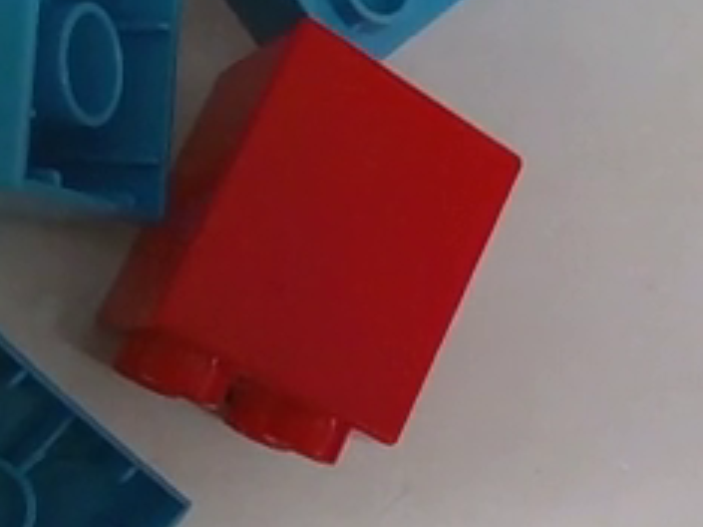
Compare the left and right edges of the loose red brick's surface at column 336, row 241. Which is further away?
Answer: The right edge.
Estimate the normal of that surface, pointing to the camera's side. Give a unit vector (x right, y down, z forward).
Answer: [0.39, -0.04, -0.92]
